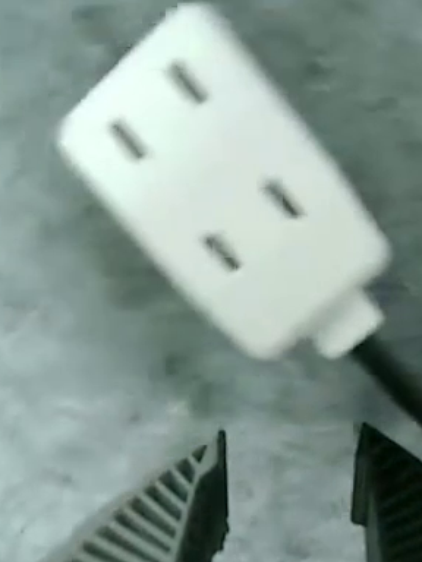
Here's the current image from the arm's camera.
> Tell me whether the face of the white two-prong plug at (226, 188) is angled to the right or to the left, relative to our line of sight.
left
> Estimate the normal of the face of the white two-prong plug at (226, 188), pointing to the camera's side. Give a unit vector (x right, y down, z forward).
[-0.19, 0.14, -0.97]
